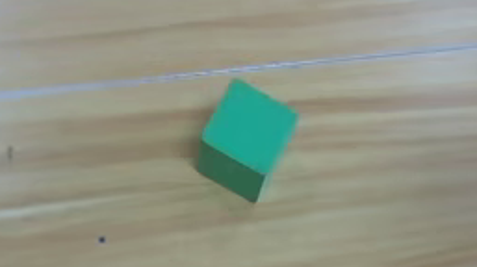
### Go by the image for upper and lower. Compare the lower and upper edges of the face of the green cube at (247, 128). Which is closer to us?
the lower edge

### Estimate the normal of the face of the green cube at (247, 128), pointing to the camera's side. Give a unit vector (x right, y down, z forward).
(0.11, -0.44, -0.89)

